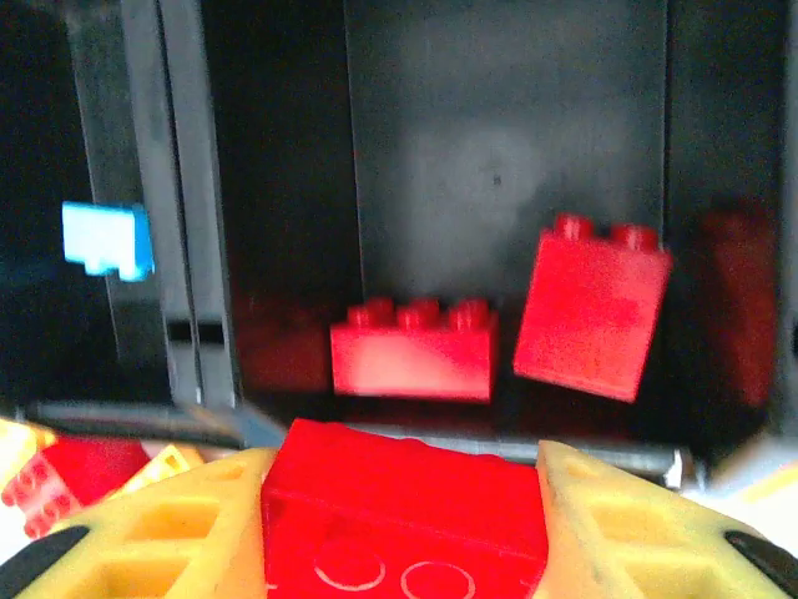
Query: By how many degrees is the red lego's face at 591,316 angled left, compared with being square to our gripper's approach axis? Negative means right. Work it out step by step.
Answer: Normal (right, down, forward): [-0.30, 0.12, -0.95]
Fingers: [0.01, -0.45, 0.89]
Result: 18
